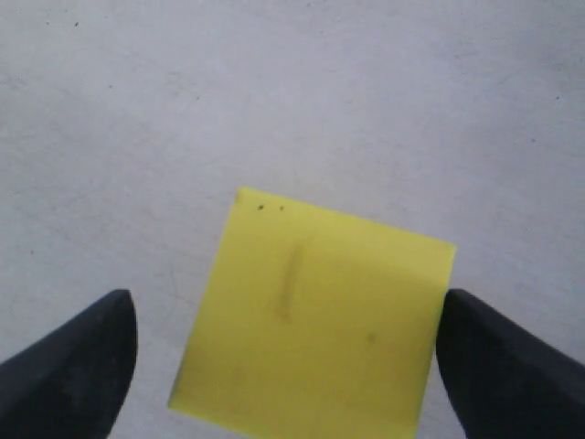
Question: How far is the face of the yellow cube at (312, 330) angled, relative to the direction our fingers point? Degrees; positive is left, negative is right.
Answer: 9

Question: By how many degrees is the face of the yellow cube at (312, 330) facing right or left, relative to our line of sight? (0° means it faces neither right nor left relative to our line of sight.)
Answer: left by 3°

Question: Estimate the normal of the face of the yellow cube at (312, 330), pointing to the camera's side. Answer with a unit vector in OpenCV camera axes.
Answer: (-0.10, -0.14, -0.98)

